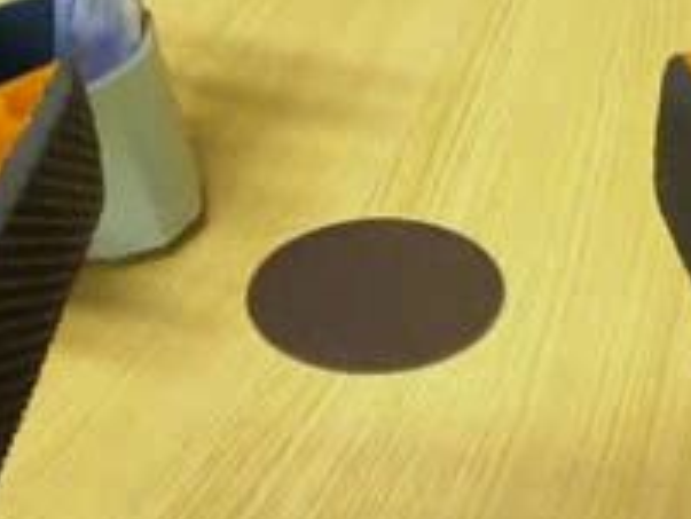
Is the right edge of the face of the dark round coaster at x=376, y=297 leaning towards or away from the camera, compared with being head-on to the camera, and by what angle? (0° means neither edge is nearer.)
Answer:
Towards the camera by 5 degrees.
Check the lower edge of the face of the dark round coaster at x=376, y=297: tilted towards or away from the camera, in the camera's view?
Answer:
Towards the camera.
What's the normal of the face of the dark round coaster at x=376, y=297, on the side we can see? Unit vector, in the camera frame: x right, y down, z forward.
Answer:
[-0.09, -0.62, -0.78]
